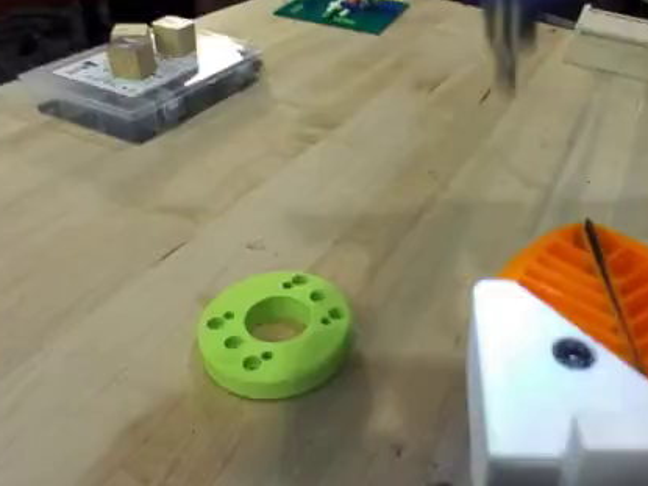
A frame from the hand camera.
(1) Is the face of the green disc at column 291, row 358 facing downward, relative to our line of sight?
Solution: no
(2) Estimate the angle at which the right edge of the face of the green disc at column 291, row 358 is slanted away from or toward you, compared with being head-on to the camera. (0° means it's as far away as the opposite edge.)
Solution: toward by 4 degrees
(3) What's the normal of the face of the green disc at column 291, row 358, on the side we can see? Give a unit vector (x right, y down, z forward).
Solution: x=-0.01, y=-0.77, z=-0.64
